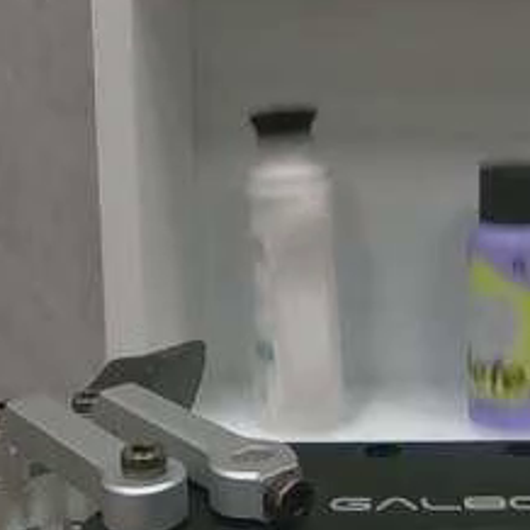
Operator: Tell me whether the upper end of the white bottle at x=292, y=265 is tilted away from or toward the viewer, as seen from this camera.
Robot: Toward the viewer.
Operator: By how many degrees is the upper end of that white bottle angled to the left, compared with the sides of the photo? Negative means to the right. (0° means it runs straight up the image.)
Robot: 3
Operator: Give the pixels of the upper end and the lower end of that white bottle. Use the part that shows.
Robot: x=284, y=107 and x=301, y=430
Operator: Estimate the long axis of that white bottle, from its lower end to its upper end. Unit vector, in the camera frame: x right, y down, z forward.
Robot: [-0.06, -0.98, -0.20]
